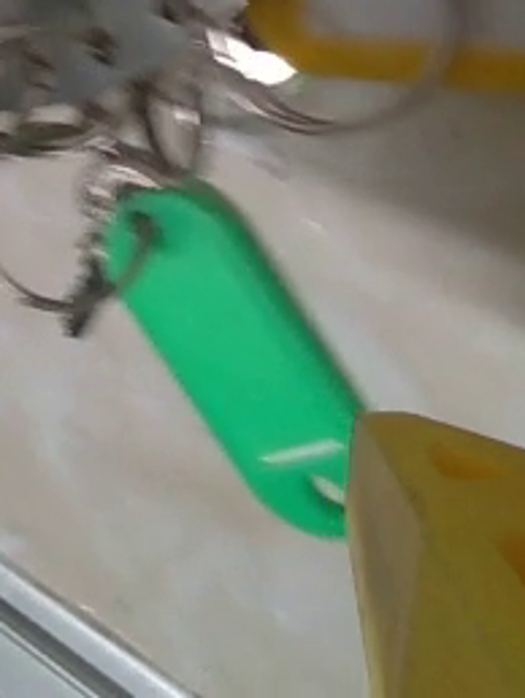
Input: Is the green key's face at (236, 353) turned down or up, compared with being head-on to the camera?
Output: Down.
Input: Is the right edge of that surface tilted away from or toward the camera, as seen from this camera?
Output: Toward.
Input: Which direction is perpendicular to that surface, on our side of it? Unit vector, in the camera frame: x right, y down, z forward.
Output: (-0.48, 0.53, -0.69)
